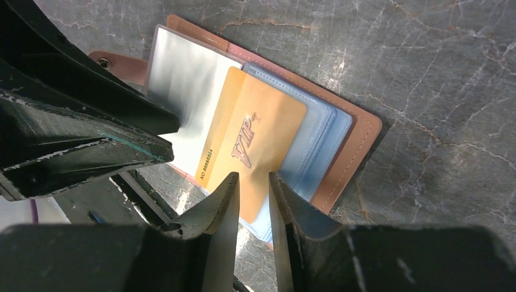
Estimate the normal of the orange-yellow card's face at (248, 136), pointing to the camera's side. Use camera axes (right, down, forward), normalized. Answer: [-0.55, 0.13, -0.82]
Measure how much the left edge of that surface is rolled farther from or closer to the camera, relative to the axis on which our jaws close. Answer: Farther by 34°
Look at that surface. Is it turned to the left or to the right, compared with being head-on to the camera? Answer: Left
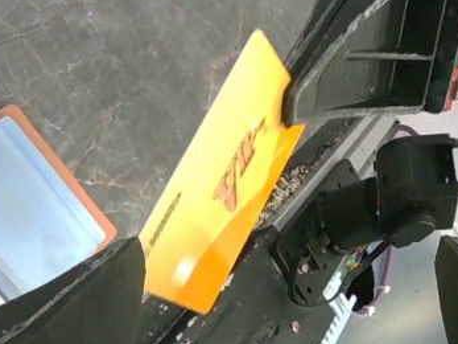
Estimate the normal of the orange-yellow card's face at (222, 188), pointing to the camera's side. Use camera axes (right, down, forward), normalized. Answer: [0.76, 0.27, -0.59]
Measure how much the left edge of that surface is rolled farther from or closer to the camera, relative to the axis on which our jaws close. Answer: Closer by 55°
